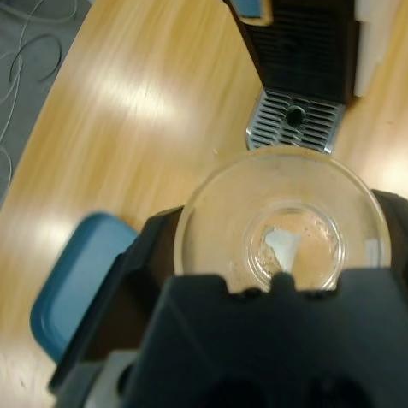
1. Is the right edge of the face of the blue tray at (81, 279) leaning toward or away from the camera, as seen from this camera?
Toward.
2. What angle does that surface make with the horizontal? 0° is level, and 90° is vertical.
2 degrees.
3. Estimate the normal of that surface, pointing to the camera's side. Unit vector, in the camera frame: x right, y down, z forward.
x=-0.45, y=-0.18, z=-0.88
